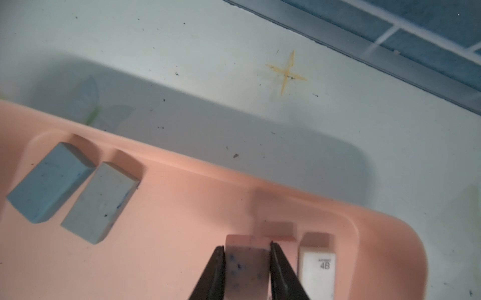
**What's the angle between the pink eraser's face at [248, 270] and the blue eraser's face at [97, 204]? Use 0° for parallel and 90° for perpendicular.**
4°

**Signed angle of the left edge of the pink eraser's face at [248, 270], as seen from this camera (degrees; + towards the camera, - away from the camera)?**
4

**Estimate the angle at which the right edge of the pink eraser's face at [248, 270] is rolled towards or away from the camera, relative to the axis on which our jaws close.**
2° away

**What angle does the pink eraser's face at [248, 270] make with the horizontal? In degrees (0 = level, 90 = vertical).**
4°

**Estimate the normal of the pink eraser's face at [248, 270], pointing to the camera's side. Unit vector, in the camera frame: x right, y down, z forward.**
x=0.02, y=-0.12, z=-0.99

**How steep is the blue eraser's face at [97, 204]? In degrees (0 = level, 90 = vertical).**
1°

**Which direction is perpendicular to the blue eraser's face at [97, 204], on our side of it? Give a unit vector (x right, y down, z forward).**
x=0.09, y=-0.13, z=-0.99

